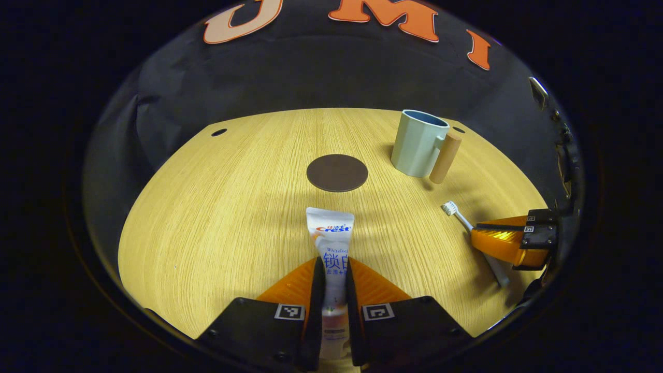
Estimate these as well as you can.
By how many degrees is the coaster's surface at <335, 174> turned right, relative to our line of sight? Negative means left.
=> 2
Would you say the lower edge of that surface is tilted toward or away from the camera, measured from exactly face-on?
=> toward
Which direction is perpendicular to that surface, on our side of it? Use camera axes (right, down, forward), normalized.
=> x=0.00, y=-0.67, z=-0.74
